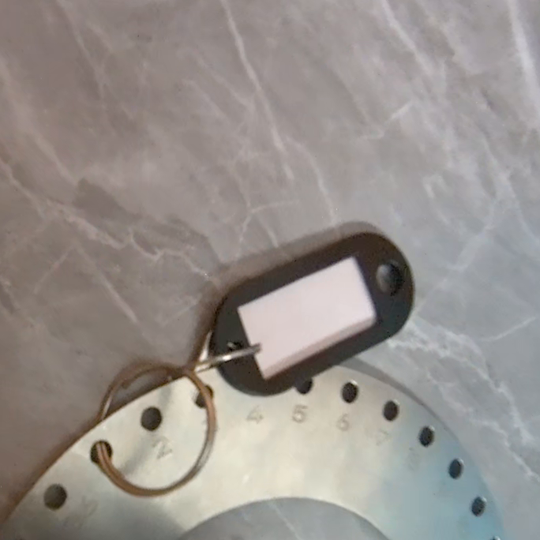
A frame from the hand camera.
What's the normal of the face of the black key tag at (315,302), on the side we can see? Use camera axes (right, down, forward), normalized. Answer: x=0.52, y=-0.15, z=-0.84
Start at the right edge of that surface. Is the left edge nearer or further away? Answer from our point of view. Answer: Nearer
